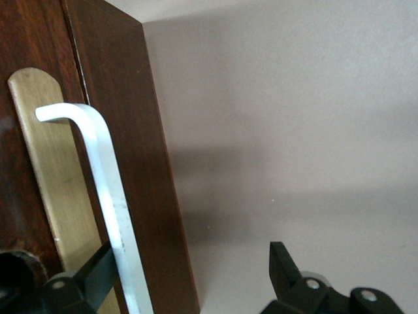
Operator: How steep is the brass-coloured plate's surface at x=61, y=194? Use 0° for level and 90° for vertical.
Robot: 87°.
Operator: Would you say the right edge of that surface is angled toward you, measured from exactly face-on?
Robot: No.
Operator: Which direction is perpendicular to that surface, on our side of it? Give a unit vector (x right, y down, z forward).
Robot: x=0.92, y=-0.16, z=-0.36
